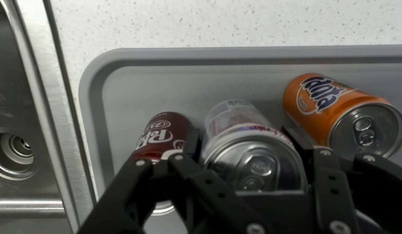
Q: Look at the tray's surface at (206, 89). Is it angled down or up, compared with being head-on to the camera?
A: Down.
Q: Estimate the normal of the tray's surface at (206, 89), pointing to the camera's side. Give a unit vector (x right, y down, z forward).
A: [-0.02, 0.36, -0.93]
